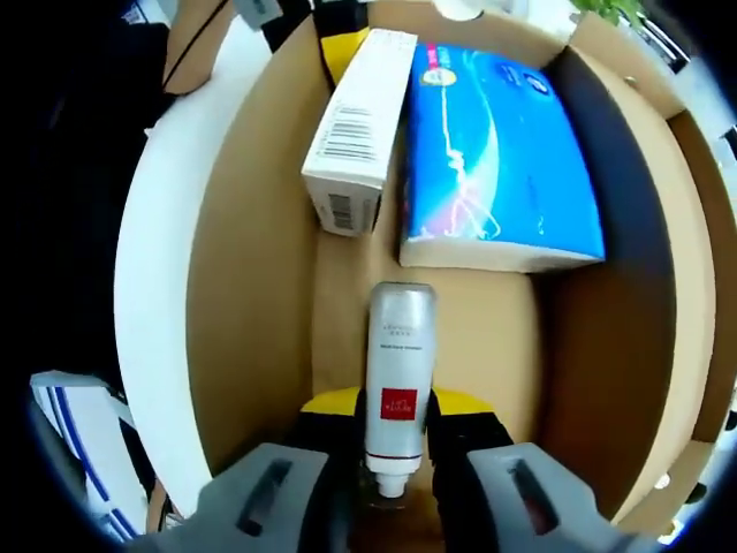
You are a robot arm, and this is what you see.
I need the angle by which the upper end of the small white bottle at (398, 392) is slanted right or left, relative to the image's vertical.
right by 5°
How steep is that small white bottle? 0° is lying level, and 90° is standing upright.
1°
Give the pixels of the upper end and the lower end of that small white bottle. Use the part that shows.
(406, 283) and (386, 497)
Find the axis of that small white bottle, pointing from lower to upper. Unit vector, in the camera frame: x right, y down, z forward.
(0.08, -0.99, 0.12)
